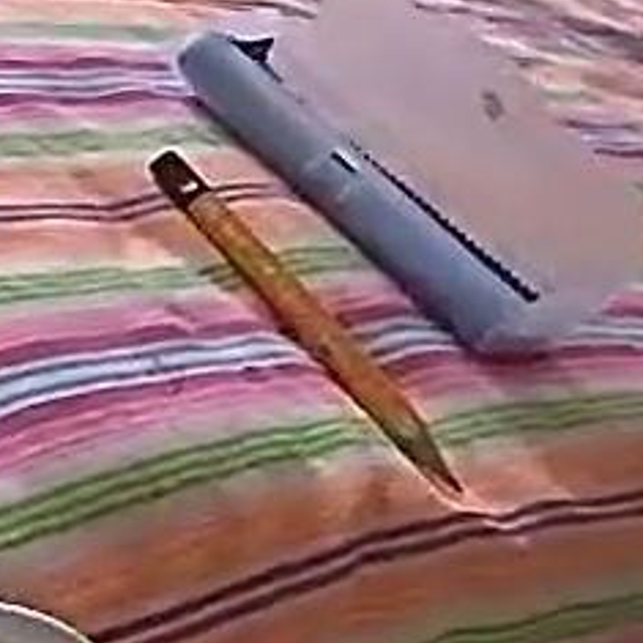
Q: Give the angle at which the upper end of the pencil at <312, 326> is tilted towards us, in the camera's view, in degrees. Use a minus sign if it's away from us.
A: -30
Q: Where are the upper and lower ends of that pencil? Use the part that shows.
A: <154, 159> and <464, 499>
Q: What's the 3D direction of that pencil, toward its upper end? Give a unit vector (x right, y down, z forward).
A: x=-0.59, y=-0.64, z=0.49
